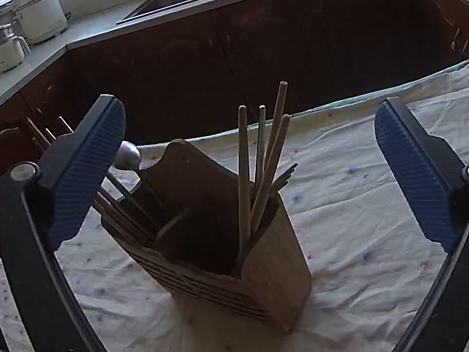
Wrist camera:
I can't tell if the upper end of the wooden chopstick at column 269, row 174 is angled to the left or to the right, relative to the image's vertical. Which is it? right
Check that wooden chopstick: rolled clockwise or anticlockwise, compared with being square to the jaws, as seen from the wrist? clockwise
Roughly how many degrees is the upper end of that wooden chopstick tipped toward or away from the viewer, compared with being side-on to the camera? toward by 30 degrees
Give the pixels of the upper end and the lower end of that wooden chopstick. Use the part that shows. column 286, row 114 and column 250, row 233
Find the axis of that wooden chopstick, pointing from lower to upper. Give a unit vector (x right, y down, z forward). x=0.21, y=-0.83, z=-0.51
